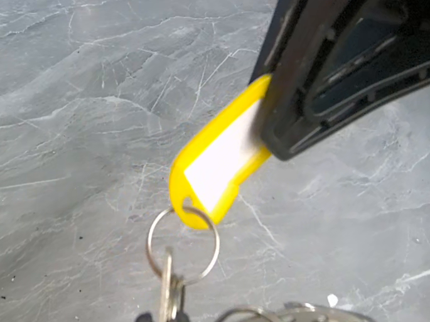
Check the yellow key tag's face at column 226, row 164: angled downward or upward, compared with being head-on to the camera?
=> downward
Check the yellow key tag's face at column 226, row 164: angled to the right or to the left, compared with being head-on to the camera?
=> to the right
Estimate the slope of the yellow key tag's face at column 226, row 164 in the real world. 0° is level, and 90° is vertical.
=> 69°
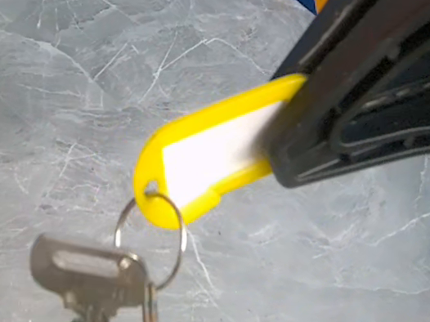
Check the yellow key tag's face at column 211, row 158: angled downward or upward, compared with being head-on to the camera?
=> downward
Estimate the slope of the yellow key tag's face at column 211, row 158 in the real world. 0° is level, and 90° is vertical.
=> 71°
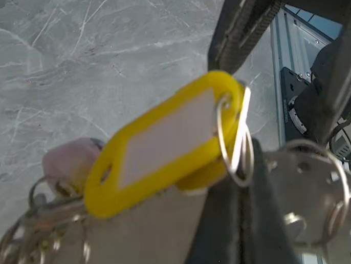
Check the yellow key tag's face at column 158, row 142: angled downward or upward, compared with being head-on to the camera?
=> upward
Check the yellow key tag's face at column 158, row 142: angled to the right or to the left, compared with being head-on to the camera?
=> to the left
